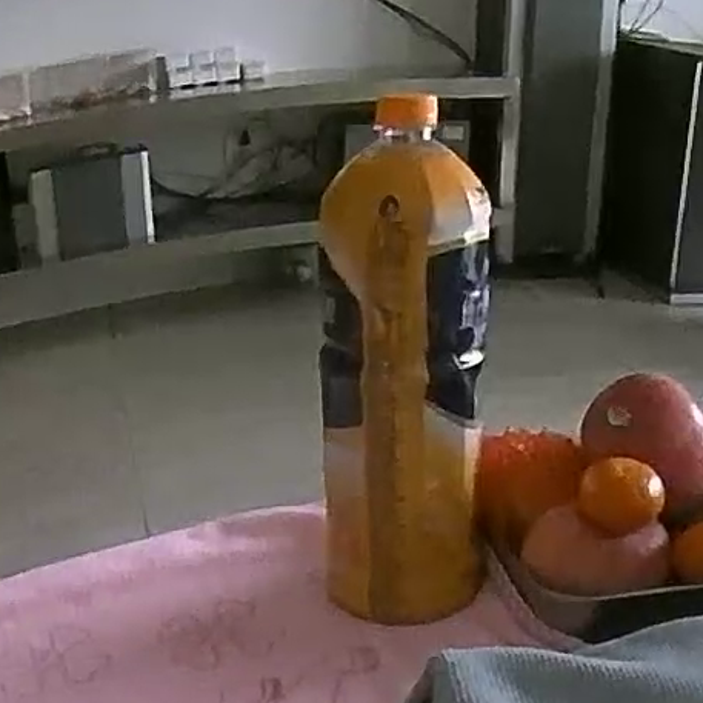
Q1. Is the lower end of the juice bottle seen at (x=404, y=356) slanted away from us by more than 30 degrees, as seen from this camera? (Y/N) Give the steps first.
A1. Ends: lower (x=406, y=625); upper (x=408, y=92)
Axis, upper to lower (right, down, forward): x=0.03, y=0.96, z=0.28
Result: N

